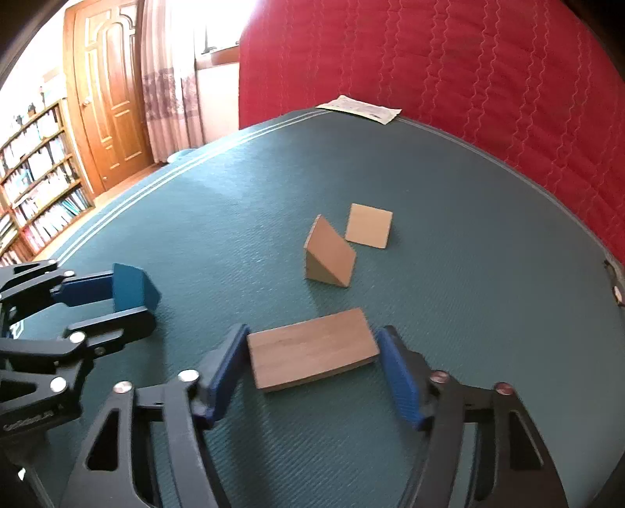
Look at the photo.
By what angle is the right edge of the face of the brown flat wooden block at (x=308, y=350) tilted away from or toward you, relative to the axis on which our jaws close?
0°
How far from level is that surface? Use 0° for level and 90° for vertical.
2°
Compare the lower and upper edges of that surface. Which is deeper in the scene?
The upper edge
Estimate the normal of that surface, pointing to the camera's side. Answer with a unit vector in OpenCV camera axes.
(0.01, -0.67, -0.74)
